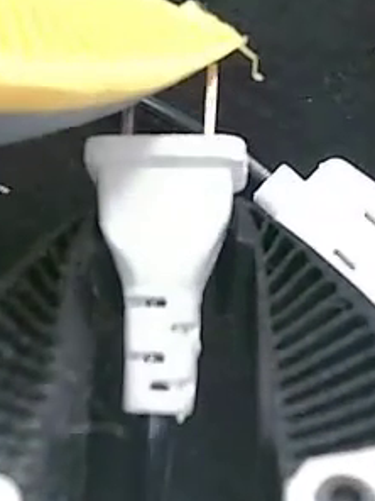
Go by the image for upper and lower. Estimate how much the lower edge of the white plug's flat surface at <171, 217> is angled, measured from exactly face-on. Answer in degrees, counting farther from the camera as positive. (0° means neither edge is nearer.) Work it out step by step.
Normal (right, down, forward): [-0.05, -0.12, -0.99]
Result: -9
